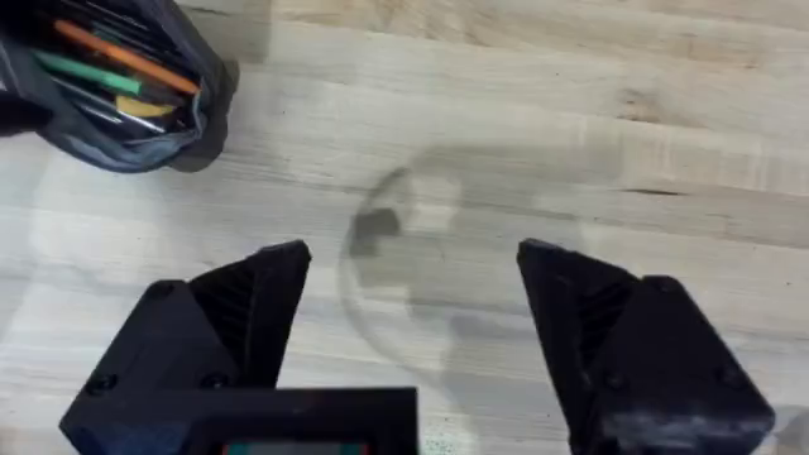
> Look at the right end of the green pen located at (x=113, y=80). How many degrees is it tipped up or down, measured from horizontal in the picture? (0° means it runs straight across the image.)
down by 17 degrees
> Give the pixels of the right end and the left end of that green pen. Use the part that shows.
(x=182, y=102) and (x=32, y=55)
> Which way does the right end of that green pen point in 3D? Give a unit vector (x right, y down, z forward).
(0.95, 0.29, 0.08)
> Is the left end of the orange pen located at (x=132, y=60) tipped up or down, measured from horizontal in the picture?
up
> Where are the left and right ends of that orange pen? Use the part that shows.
(x=54, y=23) and (x=198, y=91)
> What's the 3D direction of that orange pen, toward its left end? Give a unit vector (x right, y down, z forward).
(-0.90, -0.43, -0.06)
